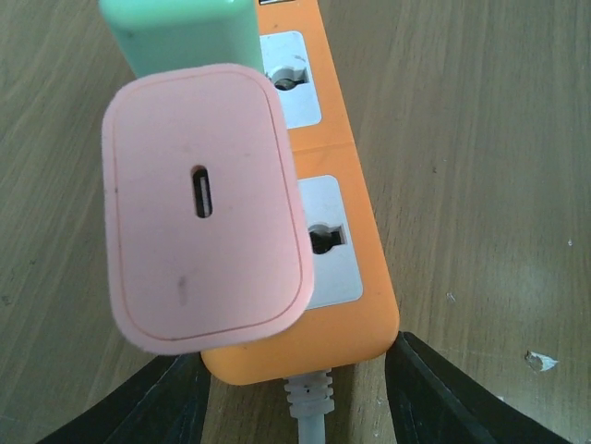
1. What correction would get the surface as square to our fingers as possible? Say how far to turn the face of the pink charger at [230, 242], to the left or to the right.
turn it left by 5 degrees
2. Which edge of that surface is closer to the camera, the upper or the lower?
lower
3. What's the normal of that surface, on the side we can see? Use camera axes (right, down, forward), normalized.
x=0.05, y=-0.27, z=-0.96
